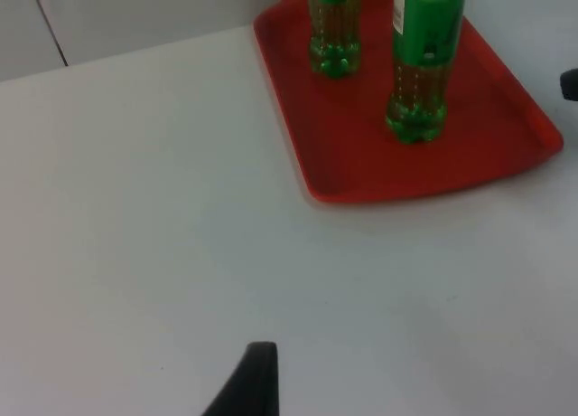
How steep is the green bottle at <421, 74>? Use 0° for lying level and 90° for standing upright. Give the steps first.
Ends: upper <430, 0>; lower <413, 142>
Axis, lower to upper (right, down, forward): (-0.11, -0.57, -0.81)
Up: (-0.07, -0.66, -0.75)
Result: 83 degrees
